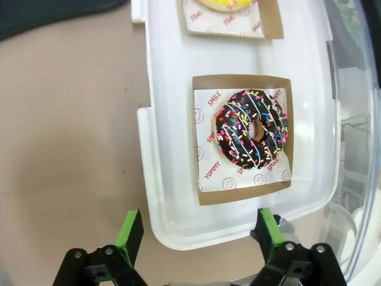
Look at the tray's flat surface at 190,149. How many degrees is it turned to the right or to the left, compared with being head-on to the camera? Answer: To the right by 13°.
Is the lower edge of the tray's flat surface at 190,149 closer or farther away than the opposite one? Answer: Farther away.
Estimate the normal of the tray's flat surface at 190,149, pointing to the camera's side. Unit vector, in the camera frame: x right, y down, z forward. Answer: [0.23, 0.11, -0.97]
